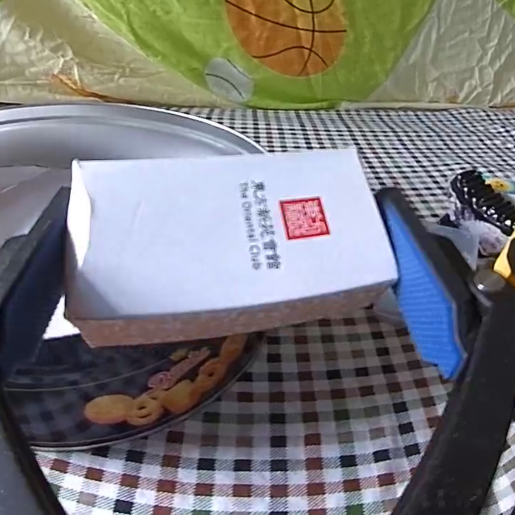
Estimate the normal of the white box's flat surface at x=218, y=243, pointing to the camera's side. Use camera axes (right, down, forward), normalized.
(0.15, -0.33, -0.93)
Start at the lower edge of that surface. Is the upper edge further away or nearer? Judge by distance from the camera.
Further away.
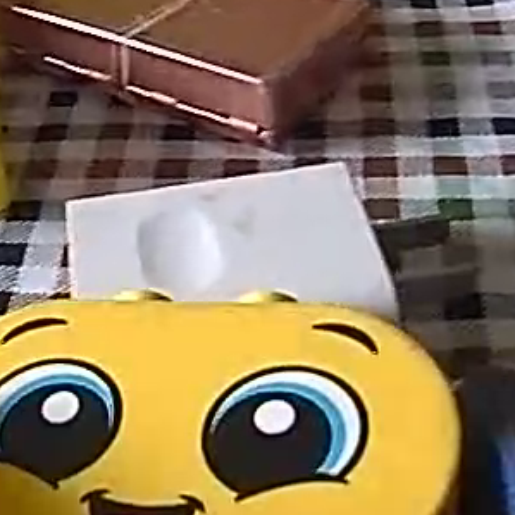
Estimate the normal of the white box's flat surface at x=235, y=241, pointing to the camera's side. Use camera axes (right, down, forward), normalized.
(-0.04, -0.72, -0.69)
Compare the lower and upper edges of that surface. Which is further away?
Upper.
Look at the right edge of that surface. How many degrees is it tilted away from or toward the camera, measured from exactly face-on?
5° toward.
